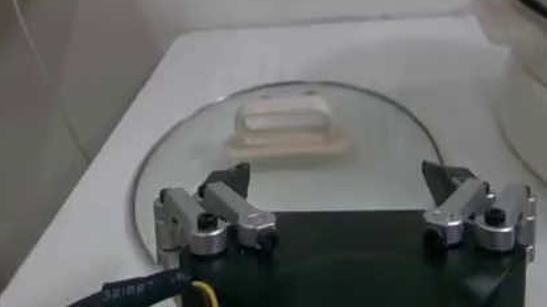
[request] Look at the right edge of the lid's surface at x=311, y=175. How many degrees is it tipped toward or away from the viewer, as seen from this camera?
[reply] Toward by 6°.
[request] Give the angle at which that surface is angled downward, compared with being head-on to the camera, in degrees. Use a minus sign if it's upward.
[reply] -46
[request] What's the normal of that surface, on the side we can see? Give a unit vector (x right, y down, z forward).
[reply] (-0.13, -0.75, -0.65)
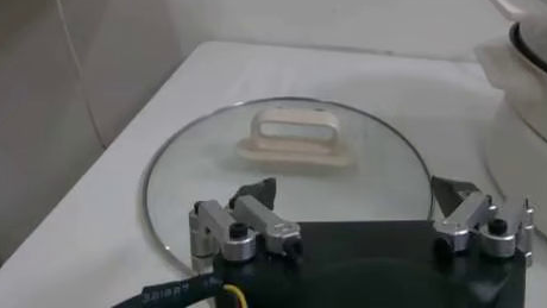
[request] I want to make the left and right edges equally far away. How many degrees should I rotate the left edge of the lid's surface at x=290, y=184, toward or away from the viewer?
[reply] Turn it away from the viewer by 1°.
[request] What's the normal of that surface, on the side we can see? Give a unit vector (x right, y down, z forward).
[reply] (-0.01, -0.78, -0.62)
